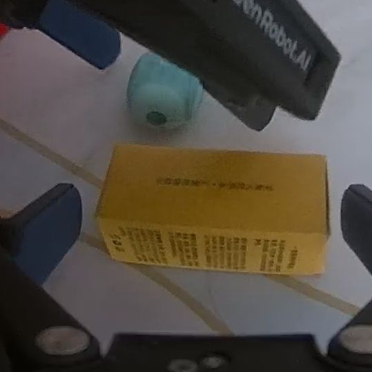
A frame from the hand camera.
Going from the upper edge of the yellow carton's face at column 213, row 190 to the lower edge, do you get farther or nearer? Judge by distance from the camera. nearer
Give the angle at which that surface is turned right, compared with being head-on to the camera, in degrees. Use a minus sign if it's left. -3
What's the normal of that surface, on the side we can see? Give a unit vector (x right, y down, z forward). x=-0.08, y=-0.56, z=-0.83
